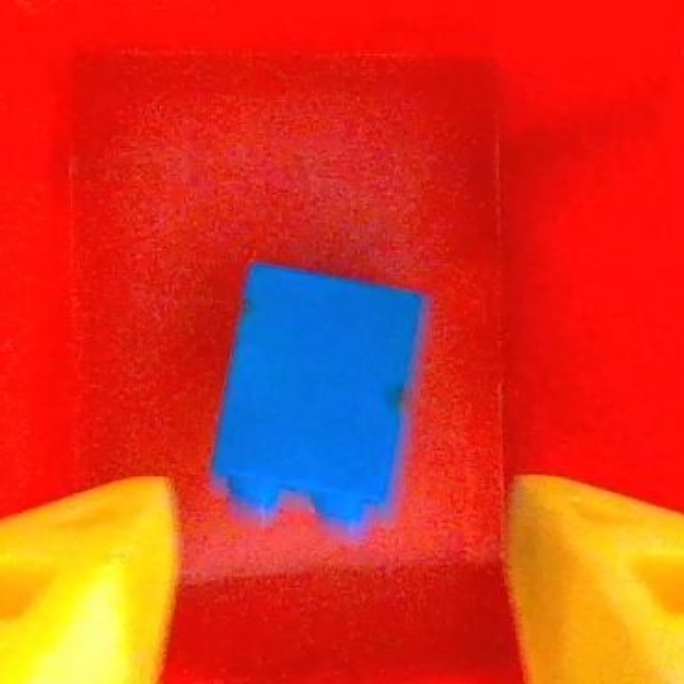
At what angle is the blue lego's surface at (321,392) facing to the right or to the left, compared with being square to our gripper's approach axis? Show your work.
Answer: Normal (right, down, forward): [0.02, 0.04, -1.00]
Fingers: [-0.01, -0.56, 0.83]
Result: Right by 1 degree.
